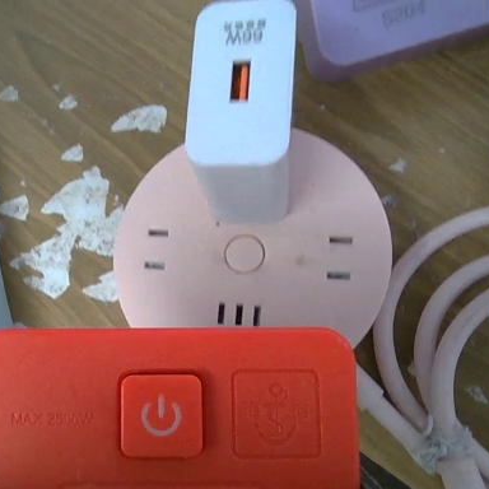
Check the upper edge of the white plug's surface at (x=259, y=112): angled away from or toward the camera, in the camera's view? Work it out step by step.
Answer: Normal (right, down, forward): [-0.07, -0.26, -0.96]
Result: away
